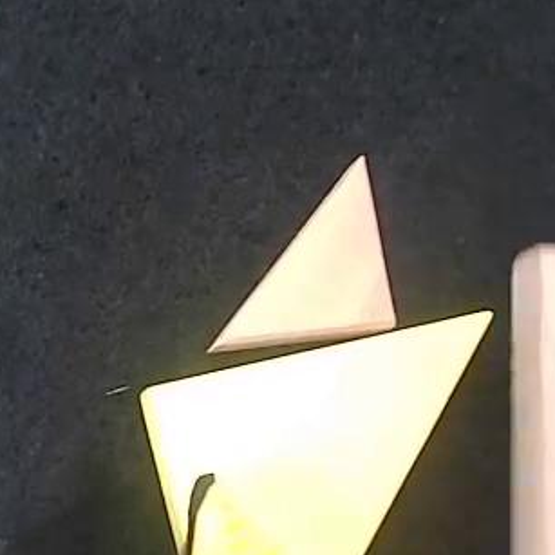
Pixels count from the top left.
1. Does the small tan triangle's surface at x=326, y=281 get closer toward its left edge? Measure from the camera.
Yes.
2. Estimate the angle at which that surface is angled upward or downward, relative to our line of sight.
Up by 17°.
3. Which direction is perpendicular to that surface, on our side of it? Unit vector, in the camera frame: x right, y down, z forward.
[0.33, -0.28, -0.90]
